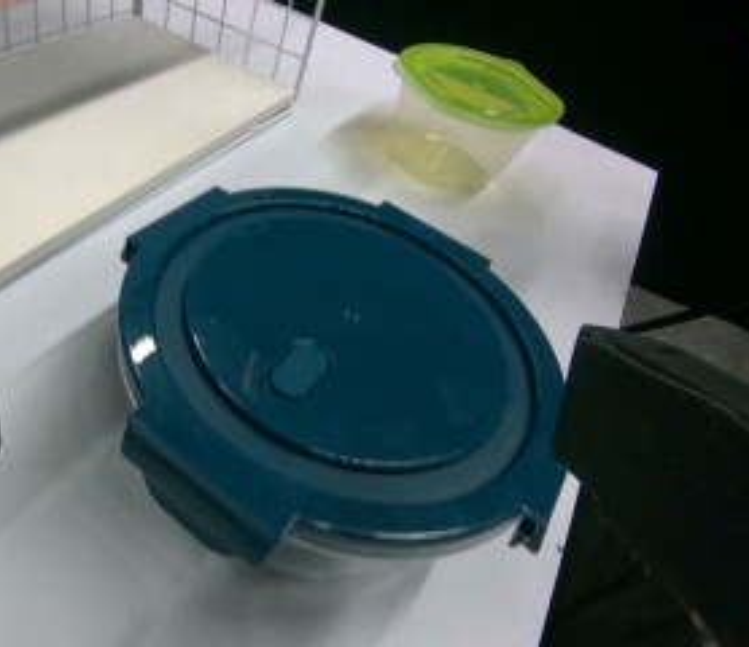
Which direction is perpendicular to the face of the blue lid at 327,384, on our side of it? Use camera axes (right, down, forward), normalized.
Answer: x=0.37, y=-0.66, z=-0.66
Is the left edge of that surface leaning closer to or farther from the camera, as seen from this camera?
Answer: closer
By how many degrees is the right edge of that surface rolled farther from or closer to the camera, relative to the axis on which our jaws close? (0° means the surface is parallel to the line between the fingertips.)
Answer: 11 deg farther
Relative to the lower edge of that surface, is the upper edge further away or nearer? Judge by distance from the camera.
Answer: further away
